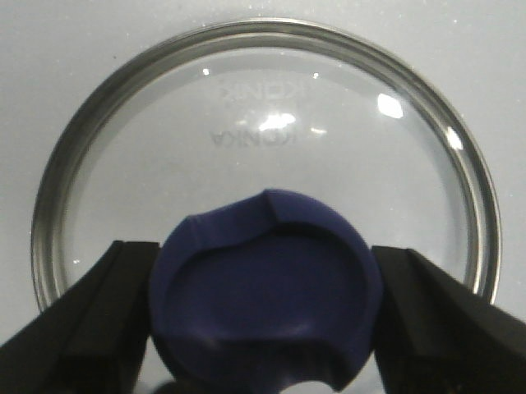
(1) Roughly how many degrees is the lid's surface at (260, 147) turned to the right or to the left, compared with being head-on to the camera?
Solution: 2° left
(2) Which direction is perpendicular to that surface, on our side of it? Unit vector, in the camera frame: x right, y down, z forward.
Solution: (-0.02, 0.12, -0.99)
